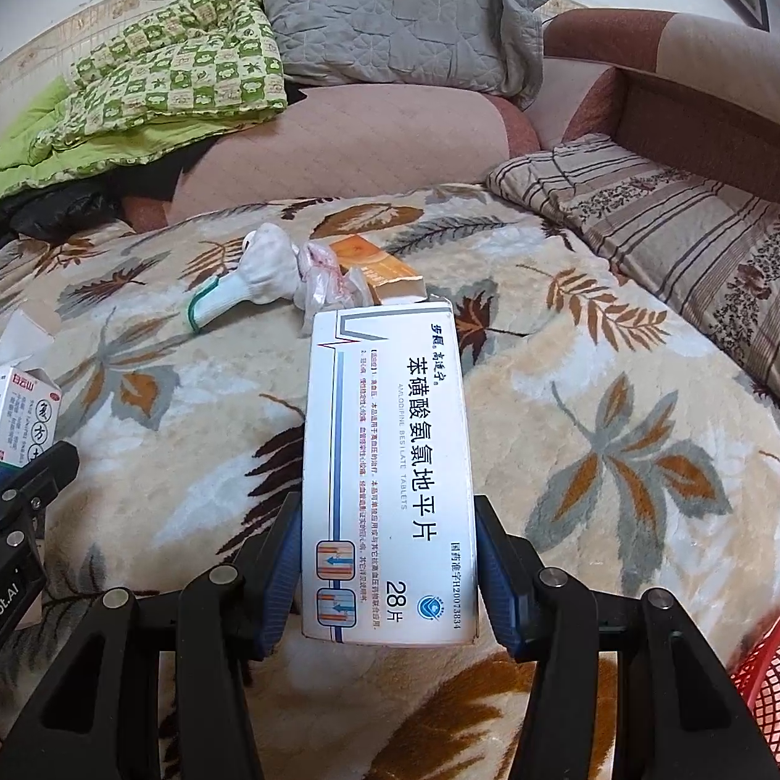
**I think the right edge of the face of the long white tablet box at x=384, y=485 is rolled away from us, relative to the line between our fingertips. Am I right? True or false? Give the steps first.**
Normal (right, down, forward): (-0.13, -0.42, -0.90)
Line between the fingertips: (1.00, 0.00, 0.01)
Result: False

